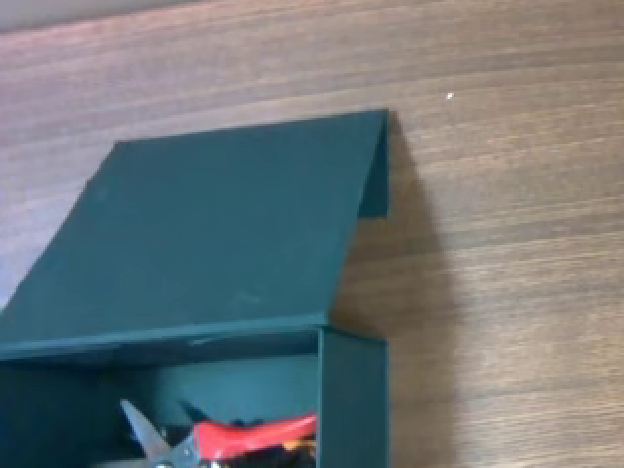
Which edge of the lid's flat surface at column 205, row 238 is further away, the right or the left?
left

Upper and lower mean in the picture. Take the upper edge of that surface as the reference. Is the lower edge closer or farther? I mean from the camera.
closer

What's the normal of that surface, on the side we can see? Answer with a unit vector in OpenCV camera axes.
x=-0.42, y=-0.65, z=-0.63

